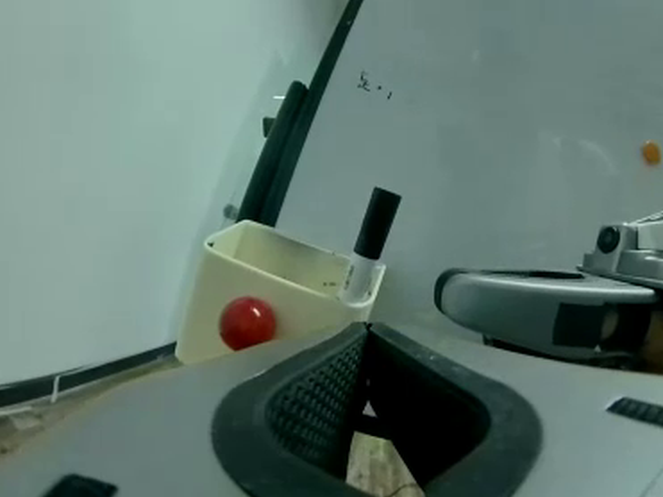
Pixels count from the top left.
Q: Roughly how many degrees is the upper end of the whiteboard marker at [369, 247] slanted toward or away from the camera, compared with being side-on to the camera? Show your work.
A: Ends: upper [389, 191]; lower [349, 304]
Axis, lower to upper (right, down, forward): [0.32, -0.93, -0.17]
Result: 7 degrees toward.
